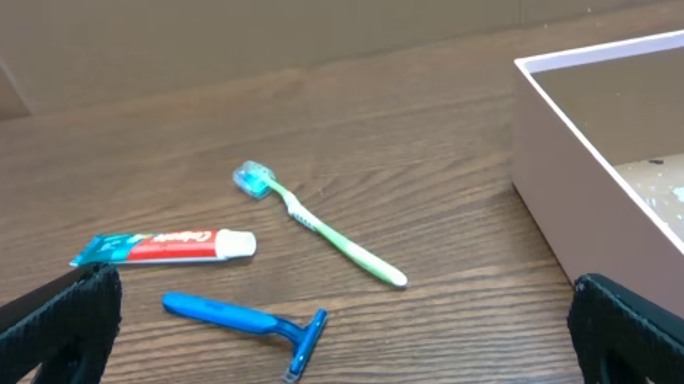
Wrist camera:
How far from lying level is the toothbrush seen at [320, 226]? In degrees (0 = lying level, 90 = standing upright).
0 degrees

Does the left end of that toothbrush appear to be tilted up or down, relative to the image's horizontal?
Up

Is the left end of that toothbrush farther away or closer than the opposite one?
Farther away

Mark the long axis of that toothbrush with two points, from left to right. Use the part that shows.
[240, 164] and [404, 289]

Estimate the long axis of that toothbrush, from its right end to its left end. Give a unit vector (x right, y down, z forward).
x=-0.63, y=-0.40, z=0.67

